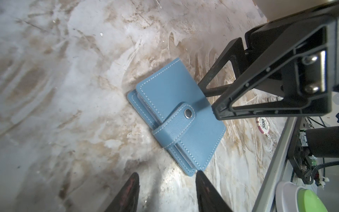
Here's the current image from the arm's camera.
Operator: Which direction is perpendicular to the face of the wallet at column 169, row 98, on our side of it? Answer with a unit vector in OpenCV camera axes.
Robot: [0.48, -0.29, -0.83]
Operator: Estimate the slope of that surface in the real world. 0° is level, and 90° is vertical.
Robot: 2 degrees.
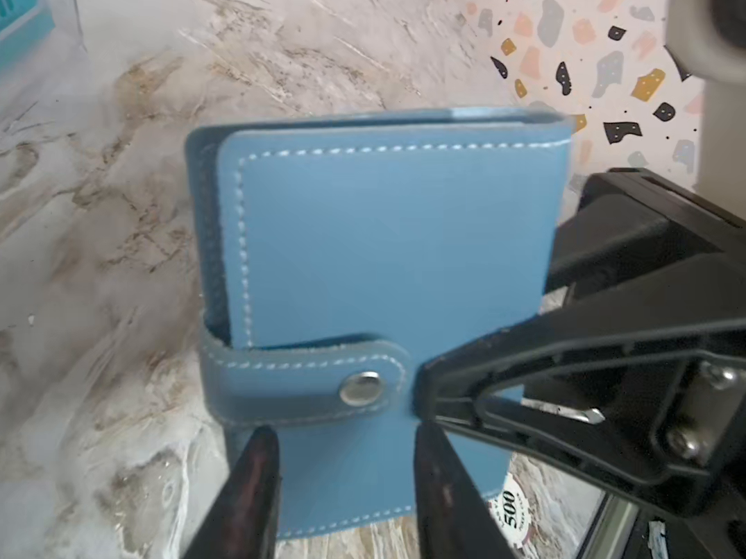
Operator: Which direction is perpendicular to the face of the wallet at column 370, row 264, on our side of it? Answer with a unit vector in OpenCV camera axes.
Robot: [0.24, 0.54, -0.80]
